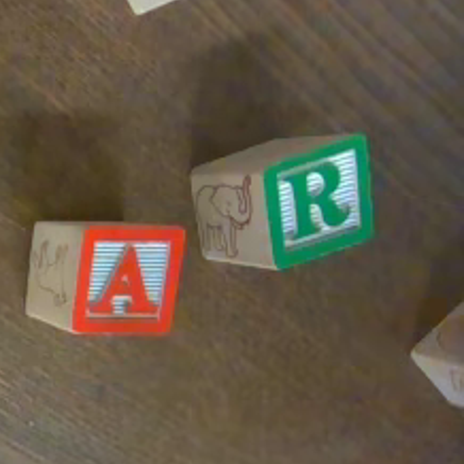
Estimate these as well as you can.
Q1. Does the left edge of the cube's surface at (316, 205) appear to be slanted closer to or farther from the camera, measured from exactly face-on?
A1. closer to the camera

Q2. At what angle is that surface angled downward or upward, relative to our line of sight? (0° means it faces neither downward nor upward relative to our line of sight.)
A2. downward by 4 degrees

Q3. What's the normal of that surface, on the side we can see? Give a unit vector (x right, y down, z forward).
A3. x=0.60, y=0.07, z=-0.79

